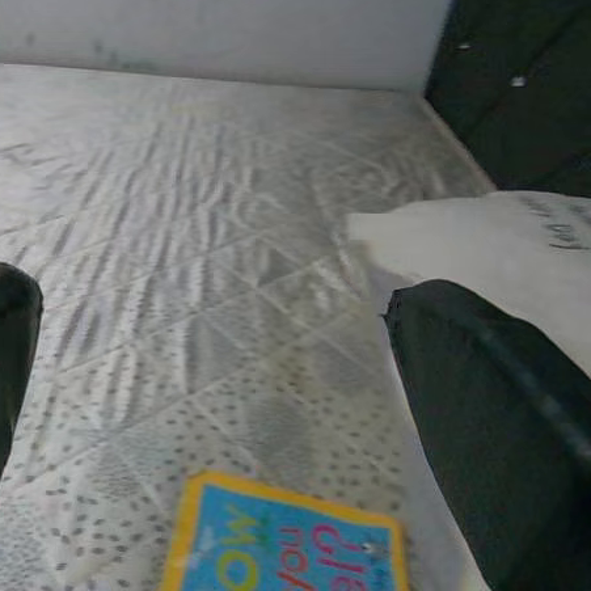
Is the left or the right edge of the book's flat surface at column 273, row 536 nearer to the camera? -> left
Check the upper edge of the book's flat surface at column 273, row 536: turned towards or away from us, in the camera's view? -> away
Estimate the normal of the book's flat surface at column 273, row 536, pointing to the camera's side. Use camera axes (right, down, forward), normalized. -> x=0.21, y=-0.77, z=-0.61
